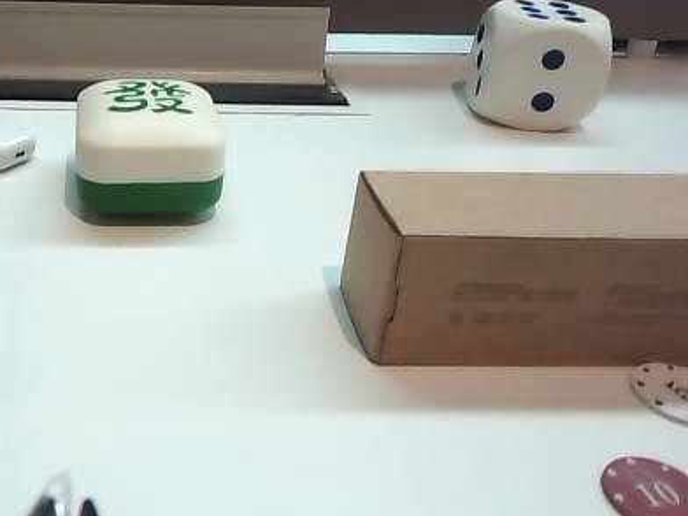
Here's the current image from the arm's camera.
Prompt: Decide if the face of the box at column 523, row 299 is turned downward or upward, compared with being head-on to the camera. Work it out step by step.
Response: Normal (right, down, forward): x=0.25, y=0.50, z=-0.83
Result: Downward

